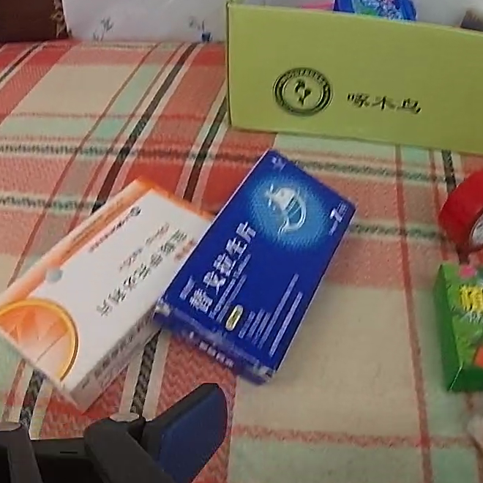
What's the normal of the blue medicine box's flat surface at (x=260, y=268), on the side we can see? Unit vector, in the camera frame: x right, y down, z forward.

(0.32, -0.51, -0.80)

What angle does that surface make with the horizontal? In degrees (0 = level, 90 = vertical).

23 deg

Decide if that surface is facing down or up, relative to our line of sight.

up

